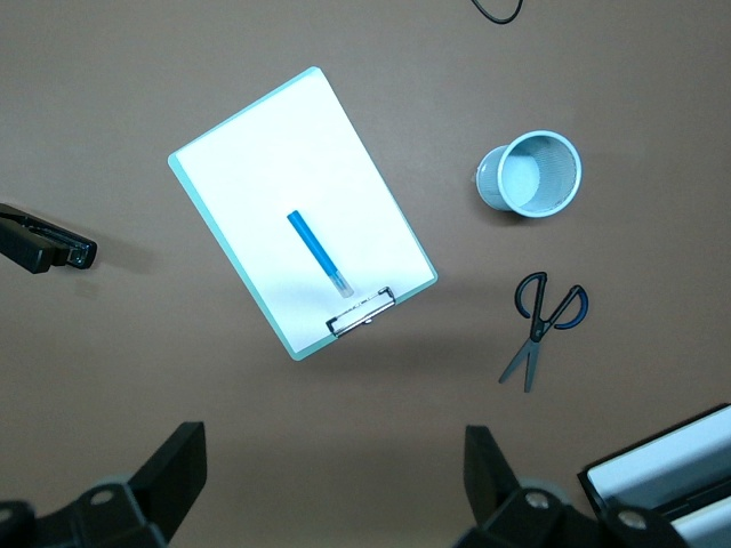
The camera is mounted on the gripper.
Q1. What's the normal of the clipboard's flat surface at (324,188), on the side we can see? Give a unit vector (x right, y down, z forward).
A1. (-0.01, 0.13, -0.99)

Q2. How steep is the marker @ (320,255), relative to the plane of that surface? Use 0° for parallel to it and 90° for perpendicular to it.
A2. 5 deg.

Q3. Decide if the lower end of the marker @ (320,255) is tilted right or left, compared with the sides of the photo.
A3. Right.

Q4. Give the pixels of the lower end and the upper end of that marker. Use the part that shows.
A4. (350,296) and (291,213)

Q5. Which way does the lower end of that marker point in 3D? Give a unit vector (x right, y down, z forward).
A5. (0.56, 0.81, 0.19)

